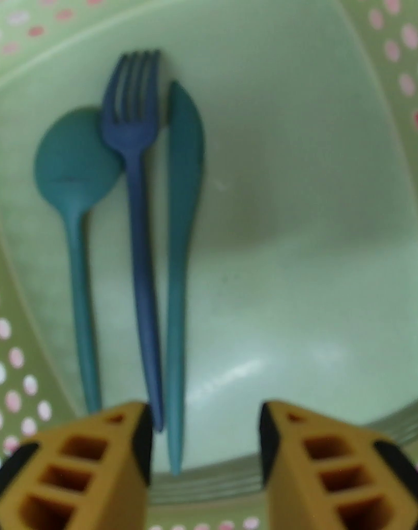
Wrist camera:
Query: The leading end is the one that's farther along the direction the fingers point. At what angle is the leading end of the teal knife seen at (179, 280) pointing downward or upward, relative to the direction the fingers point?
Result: 72 degrees up
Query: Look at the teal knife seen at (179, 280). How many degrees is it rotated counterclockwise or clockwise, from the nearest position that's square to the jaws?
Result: 4 degrees CW
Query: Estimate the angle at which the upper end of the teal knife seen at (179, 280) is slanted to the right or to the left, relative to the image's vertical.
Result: 2 degrees right
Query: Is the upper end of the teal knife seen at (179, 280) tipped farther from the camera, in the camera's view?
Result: no
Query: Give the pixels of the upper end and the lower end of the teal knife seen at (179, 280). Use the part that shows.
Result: (190, 82) and (174, 474)
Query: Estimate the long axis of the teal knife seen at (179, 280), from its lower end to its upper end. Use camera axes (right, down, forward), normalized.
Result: [0.06, -0.98, -0.20]
